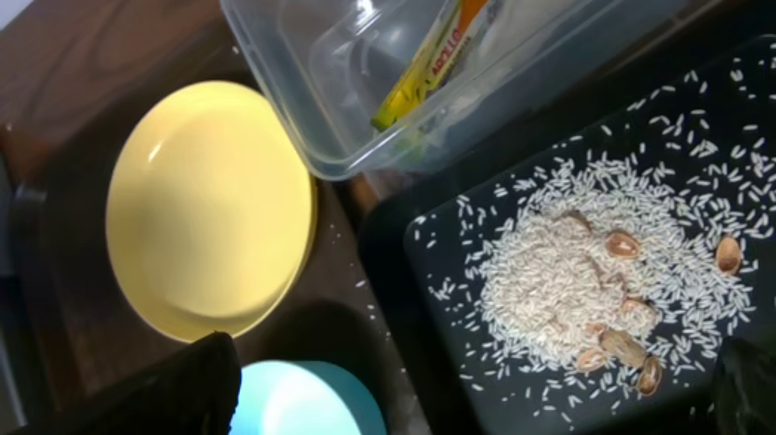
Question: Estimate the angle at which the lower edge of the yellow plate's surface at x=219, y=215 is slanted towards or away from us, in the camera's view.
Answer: 3 deg towards

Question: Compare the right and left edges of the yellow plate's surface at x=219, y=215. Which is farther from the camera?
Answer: left

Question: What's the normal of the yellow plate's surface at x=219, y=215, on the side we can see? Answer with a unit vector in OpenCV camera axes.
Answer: x=-0.45, y=-0.03, z=-0.89

